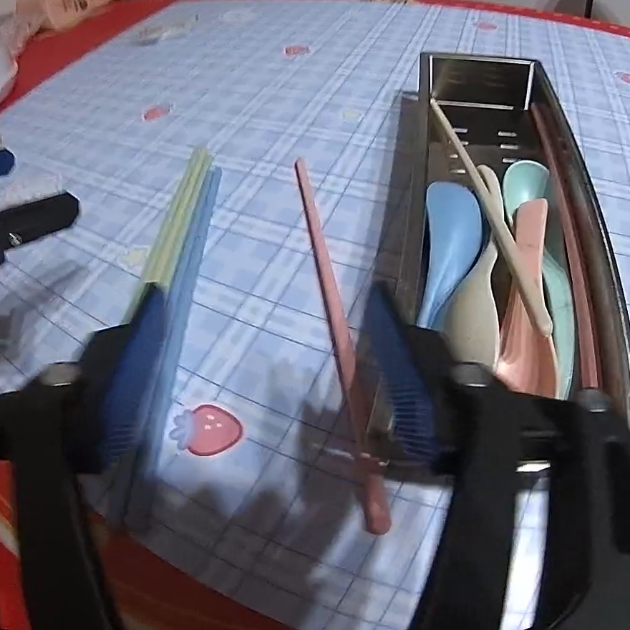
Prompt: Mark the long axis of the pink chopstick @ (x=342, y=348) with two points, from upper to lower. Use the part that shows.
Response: (x=298, y=158) and (x=380, y=534)

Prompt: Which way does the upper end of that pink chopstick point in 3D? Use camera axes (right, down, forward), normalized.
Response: x=-0.16, y=-0.82, z=0.54

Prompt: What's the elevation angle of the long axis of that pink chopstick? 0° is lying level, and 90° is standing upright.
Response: 1 deg

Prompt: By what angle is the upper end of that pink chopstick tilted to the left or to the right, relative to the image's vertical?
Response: To the left by 12 deg

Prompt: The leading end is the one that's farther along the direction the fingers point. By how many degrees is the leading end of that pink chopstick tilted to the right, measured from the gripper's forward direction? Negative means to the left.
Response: -5

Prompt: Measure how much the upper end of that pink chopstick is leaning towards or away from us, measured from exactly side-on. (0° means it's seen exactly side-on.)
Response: Away from us by 35 deg

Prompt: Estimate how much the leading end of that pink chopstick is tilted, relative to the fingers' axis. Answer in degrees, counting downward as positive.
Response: -23

